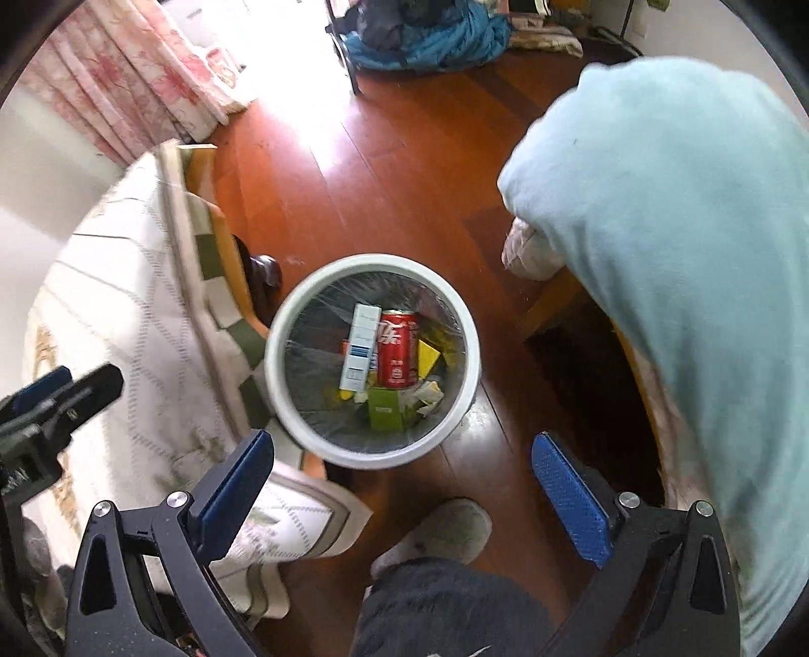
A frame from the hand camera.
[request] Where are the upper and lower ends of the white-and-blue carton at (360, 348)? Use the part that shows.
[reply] (369, 304) and (351, 392)
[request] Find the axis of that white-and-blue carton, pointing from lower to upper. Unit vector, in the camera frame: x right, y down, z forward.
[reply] [0.22, -0.95, -0.20]
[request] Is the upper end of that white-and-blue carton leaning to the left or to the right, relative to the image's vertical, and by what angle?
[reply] 11 degrees to the right
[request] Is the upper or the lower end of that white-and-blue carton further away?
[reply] The lower end
